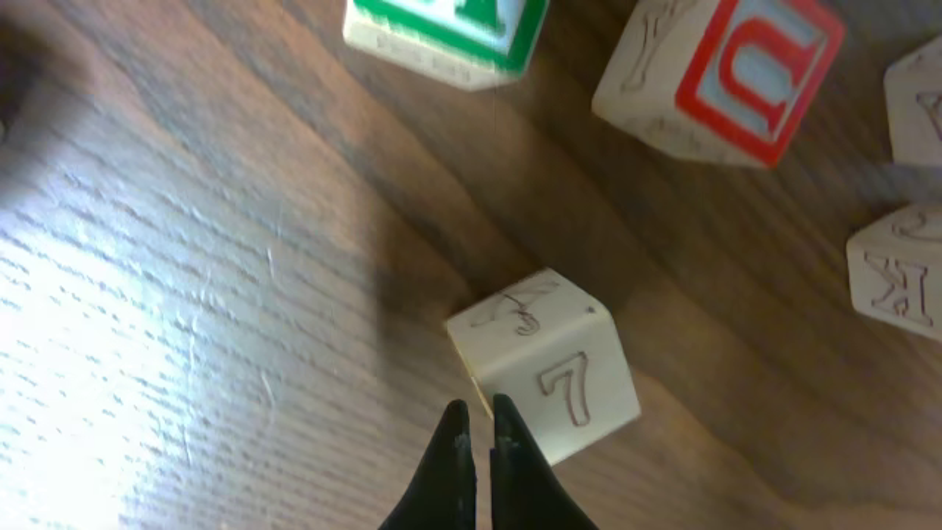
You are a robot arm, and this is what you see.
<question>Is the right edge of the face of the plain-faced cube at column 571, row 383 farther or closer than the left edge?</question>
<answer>farther</answer>
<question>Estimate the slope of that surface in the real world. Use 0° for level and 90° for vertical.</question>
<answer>6°</answer>
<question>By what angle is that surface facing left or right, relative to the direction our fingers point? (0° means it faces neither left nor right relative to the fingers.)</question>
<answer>18° right</answer>
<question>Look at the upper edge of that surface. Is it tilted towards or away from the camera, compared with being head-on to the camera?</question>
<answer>towards the camera</answer>
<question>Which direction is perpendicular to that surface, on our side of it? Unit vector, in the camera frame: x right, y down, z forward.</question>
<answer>(0.30, 0.18, -0.94)</answer>
